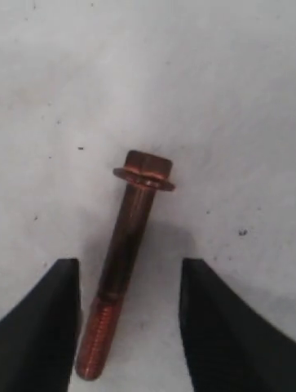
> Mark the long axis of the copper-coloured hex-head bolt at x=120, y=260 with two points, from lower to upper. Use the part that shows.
x=86, y=380 and x=150, y=154
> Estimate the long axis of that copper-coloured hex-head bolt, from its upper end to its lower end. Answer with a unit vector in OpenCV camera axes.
[-0.28, 0.96, 0.10]
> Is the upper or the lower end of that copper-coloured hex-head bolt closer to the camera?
the upper end
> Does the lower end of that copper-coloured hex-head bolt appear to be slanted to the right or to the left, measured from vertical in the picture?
to the left
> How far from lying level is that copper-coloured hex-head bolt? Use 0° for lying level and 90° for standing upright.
4°
